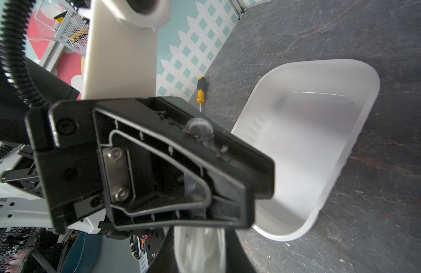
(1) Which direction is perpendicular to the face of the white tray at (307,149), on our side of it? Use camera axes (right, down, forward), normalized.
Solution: x=-0.65, y=-0.39, z=-0.66
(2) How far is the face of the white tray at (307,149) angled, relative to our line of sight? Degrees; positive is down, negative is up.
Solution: -20
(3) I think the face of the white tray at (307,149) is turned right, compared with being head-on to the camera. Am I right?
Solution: no
